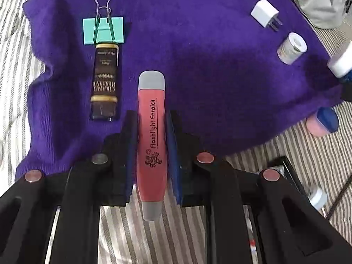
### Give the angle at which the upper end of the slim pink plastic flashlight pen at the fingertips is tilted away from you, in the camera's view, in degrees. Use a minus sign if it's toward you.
10

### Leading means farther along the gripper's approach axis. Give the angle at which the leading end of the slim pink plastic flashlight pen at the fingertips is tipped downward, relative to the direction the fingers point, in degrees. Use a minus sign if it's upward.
-43

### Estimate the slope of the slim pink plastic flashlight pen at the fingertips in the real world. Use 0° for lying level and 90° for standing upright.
2 deg

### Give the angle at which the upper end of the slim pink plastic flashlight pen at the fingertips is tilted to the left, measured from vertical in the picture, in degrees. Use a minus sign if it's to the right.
0

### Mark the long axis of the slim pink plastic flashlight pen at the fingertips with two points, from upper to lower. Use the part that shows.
(x=152, y=70) and (x=152, y=221)

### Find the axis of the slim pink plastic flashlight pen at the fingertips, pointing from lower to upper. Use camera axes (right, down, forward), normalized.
x=-0.04, y=-0.98, z=0.22

